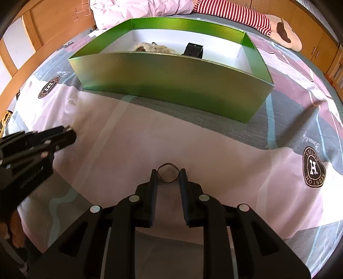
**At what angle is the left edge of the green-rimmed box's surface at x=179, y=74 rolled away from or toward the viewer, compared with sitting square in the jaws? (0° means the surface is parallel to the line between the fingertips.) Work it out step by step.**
Normal (right, down, forward): (-0.28, 0.86, -0.43)
Line between the fingertips: (1.00, 0.00, 0.02)
Result: 17° away

